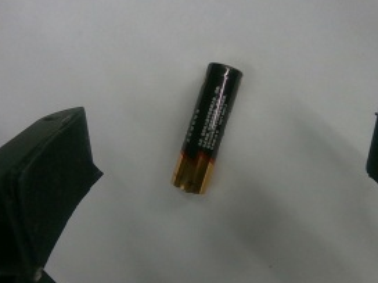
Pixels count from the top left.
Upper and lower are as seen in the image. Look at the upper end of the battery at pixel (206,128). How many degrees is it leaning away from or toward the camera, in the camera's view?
Toward by 4 degrees.
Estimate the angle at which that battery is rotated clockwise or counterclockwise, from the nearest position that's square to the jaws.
Clockwise by 18 degrees.
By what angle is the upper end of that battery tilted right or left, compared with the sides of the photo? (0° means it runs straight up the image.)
Right by 18 degrees.
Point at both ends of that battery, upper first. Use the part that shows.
(227,65) and (185,191)
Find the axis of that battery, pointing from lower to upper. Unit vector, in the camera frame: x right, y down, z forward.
[0.31, -0.94, -0.13]
